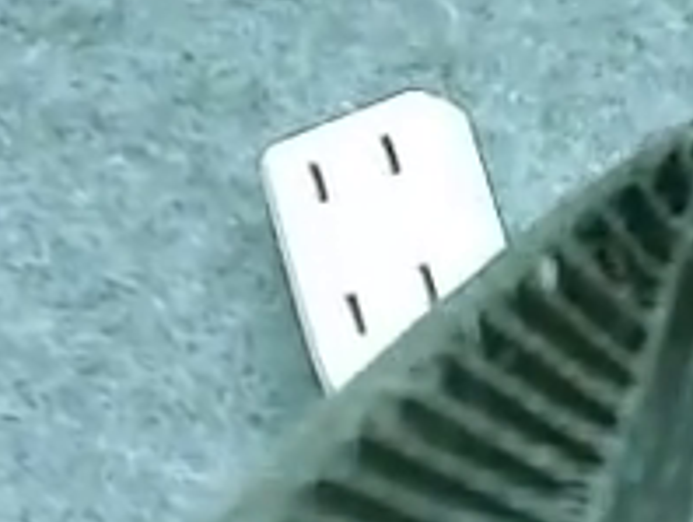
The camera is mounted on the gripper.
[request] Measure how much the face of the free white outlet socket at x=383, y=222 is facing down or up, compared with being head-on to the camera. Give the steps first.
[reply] Normal (right, down, forward): (-0.18, -0.08, -0.98)
Result: up by 6 deg
